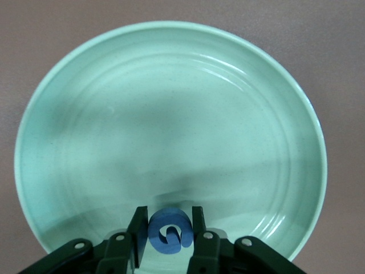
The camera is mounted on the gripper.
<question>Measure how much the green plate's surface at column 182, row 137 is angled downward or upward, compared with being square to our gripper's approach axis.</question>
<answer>8 degrees downward</answer>
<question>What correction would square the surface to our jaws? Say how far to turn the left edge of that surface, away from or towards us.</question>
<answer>turn it 2 degrees towards us</answer>
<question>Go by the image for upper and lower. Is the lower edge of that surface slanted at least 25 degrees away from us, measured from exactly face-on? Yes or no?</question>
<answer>no</answer>
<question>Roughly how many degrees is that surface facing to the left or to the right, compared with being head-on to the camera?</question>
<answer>2 degrees to the left</answer>
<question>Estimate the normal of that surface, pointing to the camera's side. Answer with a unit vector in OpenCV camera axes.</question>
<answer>x=-0.03, y=0.24, z=-0.97</answer>
